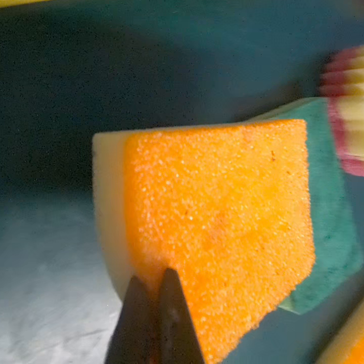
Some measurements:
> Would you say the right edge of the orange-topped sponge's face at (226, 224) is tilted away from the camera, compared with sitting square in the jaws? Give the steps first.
Normal (right, down, forward): [0.67, 0.07, -0.74]
Line between the fingertips: [0.99, -0.02, 0.10]
Result: yes
